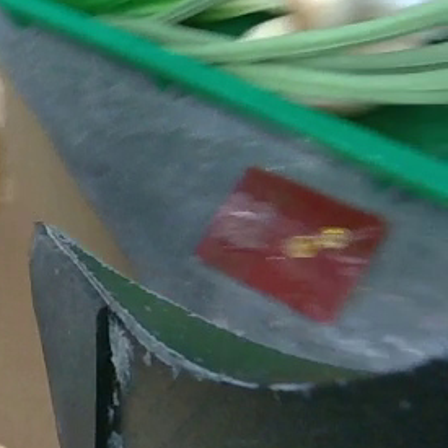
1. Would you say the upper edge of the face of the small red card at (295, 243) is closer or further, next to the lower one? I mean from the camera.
further
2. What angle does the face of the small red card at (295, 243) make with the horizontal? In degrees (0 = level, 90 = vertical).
2°
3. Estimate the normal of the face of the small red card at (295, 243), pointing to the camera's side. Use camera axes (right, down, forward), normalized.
[-0.22, -0.30, -0.93]
